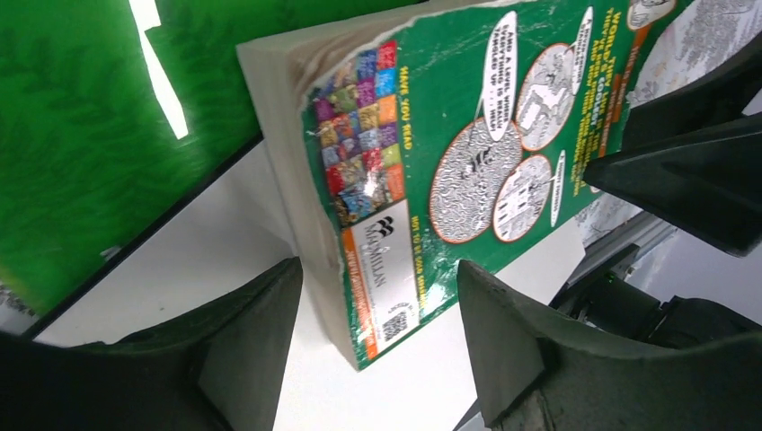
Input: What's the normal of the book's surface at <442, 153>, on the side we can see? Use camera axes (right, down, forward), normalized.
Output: x=0.61, y=0.39, z=-0.69
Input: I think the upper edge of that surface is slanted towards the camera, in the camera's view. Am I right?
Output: yes
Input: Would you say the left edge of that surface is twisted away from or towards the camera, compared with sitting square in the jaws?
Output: towards
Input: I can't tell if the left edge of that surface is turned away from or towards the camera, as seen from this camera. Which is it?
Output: towards
